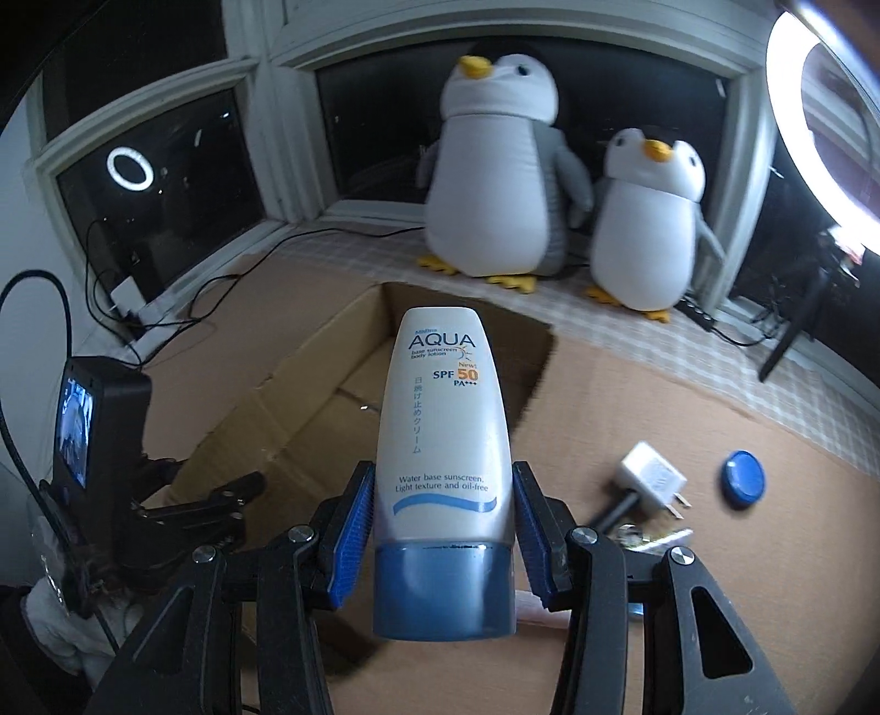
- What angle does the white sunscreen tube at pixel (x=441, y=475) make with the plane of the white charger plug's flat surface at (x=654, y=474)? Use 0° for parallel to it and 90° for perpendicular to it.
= 7 degrees
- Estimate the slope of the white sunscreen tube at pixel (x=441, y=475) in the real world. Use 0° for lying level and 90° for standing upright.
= 7 degrees
